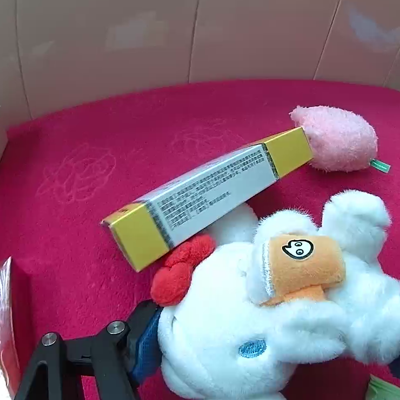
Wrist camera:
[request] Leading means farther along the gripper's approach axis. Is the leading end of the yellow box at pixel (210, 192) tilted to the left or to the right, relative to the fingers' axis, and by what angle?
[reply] right by 44 degrees
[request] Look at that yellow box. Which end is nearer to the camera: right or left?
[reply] left
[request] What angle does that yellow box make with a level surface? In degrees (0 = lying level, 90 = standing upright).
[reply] 1 degree
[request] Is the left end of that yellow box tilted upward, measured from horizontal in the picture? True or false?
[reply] false
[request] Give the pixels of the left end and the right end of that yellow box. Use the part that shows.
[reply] (117, 251) and (308, 138)
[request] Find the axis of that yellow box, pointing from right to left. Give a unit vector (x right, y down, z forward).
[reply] (-0.79, 0.46, -0.40)
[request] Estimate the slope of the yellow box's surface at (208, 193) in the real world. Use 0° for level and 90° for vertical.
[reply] 40 degrees
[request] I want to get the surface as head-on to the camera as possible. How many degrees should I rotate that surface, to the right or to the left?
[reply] turn it left by 26 degrees
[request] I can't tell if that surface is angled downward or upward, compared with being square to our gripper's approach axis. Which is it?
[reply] up
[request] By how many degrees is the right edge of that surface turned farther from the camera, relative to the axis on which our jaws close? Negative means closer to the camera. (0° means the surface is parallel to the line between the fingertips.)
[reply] 39
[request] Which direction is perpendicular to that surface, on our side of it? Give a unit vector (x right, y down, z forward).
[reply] (0.40, -0.11, -0.91)
